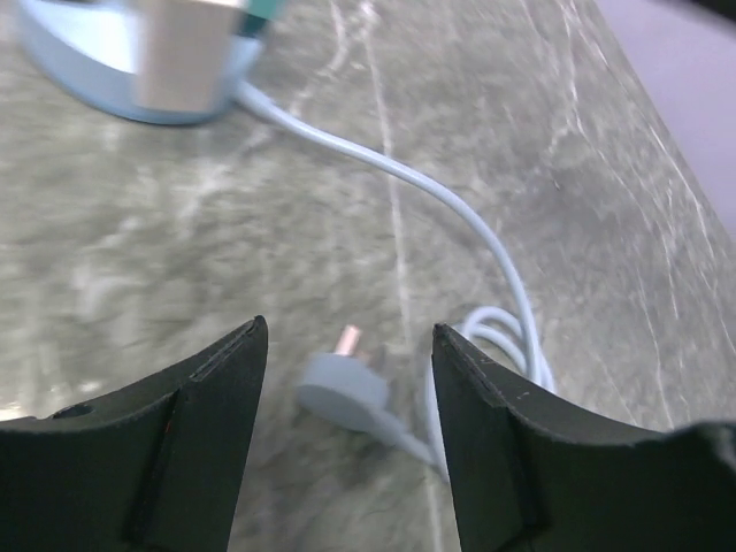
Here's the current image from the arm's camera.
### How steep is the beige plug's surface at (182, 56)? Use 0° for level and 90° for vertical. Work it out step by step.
Normal (right, down, forward): (0.19, 0.94, -0.27)
Up: (0.48, -0.33, -0.81)
Result: 90°

